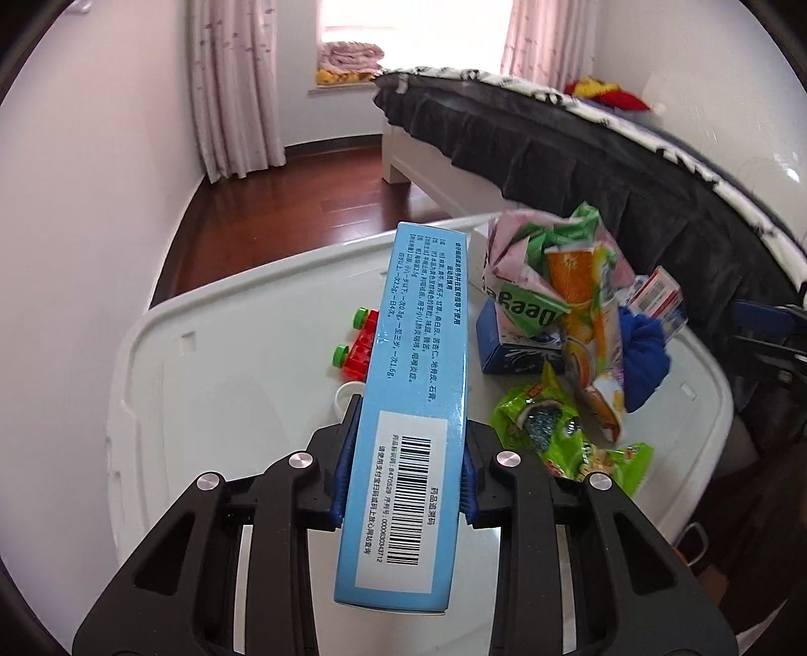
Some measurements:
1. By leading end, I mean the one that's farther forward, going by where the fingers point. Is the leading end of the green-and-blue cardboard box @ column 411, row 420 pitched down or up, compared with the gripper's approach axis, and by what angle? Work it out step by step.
Ends: upper column 429, row 224; lower column 390, row 610
Axis, lower to upper (right, down, forward): [0.11, -0.83, 0.54]
Fingers: [0.00, -0.26, 0.97]
Result: Up by 42°
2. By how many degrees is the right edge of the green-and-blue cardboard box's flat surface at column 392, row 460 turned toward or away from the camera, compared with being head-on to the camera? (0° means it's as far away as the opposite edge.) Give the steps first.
Normal (right, down, forward): [0.04, -0.55, -0.83]
Result: 0°
